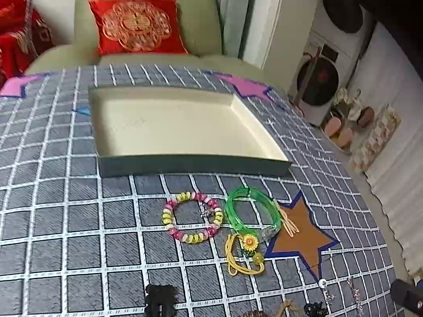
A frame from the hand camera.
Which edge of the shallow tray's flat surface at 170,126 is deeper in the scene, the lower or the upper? The upper edge
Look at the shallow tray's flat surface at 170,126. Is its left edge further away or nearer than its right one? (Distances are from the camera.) Nearer
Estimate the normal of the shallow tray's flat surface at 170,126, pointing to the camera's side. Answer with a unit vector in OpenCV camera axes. [0.31, -0.75, -0.59]
